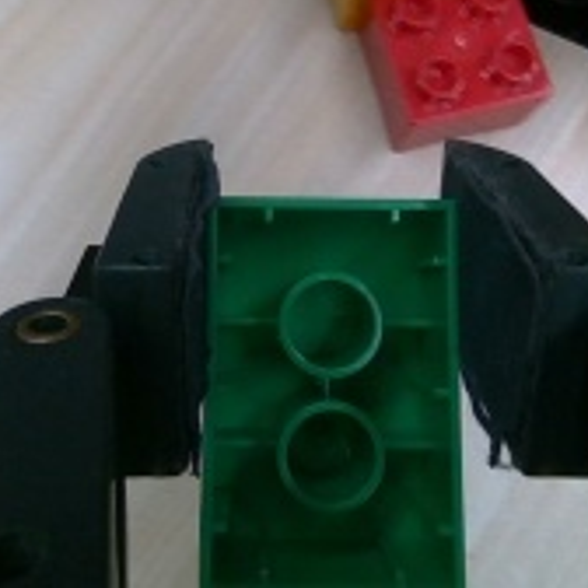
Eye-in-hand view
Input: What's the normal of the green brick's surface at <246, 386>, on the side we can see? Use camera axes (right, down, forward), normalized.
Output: x=0.07, y=-0.07, z=-0.99
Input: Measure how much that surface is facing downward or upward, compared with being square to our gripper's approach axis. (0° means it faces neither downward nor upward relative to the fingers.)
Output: up by 31 deg
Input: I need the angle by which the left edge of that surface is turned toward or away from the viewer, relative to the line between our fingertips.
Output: toward by 2 deg
